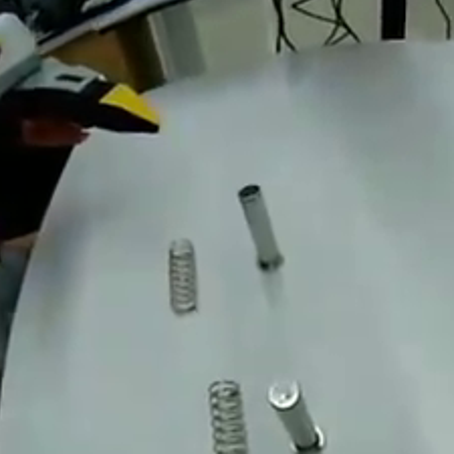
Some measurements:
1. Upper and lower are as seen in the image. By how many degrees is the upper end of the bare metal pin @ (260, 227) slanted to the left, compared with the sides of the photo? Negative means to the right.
17
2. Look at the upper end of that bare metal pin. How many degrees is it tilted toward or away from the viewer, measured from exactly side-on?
44 degrees toward
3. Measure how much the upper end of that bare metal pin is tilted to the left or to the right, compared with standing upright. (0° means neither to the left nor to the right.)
1 degree left
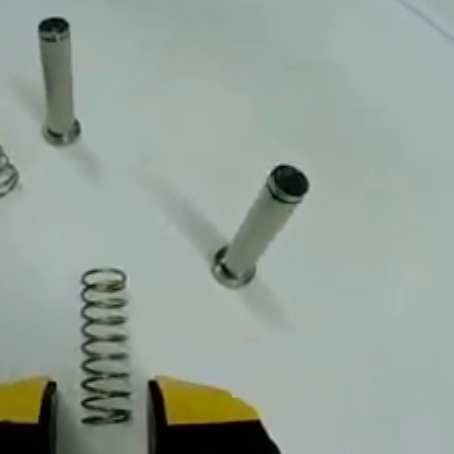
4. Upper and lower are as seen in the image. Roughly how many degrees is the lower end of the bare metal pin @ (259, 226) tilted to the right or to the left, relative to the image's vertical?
33 degrees left
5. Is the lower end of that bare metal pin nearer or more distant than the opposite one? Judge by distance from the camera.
more distant
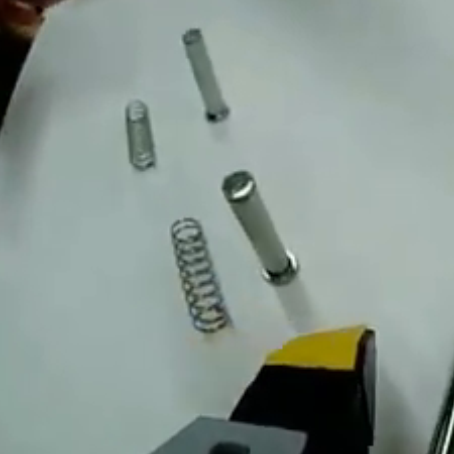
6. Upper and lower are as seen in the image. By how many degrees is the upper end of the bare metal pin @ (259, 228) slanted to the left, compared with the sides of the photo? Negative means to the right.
27
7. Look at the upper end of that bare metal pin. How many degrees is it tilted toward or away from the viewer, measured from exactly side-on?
52 degrees toward
